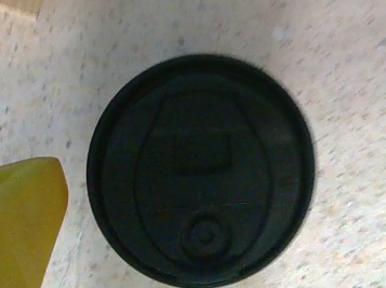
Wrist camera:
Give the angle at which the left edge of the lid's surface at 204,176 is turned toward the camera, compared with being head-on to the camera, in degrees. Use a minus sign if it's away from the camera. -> -2
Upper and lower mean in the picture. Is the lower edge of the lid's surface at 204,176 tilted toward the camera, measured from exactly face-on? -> no
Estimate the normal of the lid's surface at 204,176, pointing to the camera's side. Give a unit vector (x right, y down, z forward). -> [-0.07, 0.18, -0.98]
